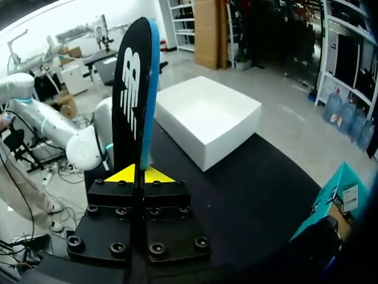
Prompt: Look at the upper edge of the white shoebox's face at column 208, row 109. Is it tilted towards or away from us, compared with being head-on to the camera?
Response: away

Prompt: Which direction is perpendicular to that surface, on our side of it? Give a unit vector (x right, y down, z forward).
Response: x=-0.04, y=-0.70, z=-0.72

